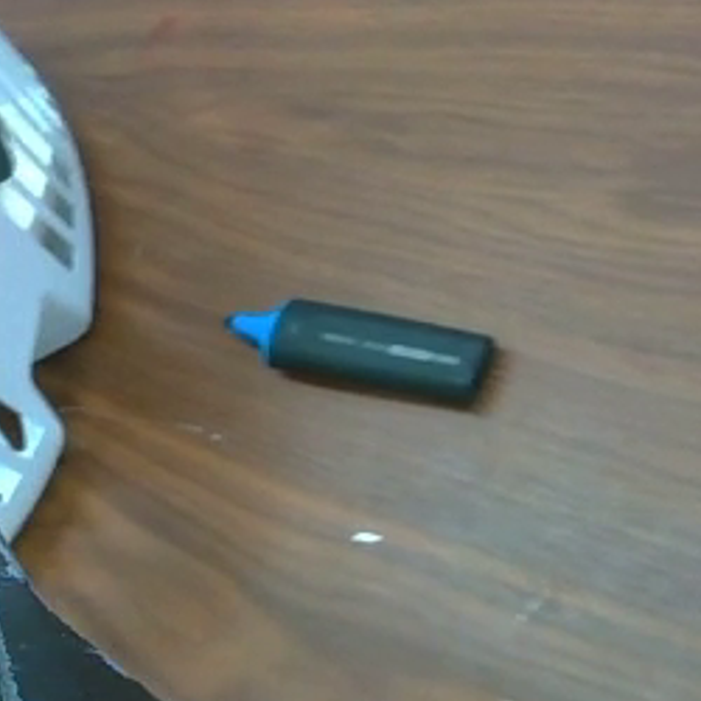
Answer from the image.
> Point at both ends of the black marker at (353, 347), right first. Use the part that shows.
(488, 376) and (227, 321)
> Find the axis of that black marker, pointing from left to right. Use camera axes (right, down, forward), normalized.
(0.87, 0.20, -0.46)
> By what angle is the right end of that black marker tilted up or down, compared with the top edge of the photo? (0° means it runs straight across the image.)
down by 12 degrees
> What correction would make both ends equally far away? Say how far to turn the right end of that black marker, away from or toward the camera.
turn it away from the camera by 28 degrees
